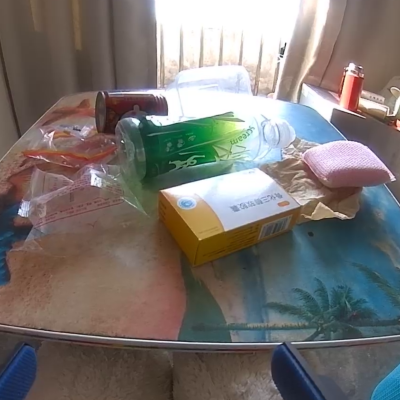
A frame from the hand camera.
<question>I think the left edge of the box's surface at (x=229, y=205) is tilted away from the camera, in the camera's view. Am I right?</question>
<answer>No.</answer>
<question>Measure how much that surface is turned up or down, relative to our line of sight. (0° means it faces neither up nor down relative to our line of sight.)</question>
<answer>Up by 51 deg.</answer>
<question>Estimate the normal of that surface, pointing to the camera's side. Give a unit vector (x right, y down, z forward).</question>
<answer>x=0.09, y=-0.78, z=-0.62</answer>
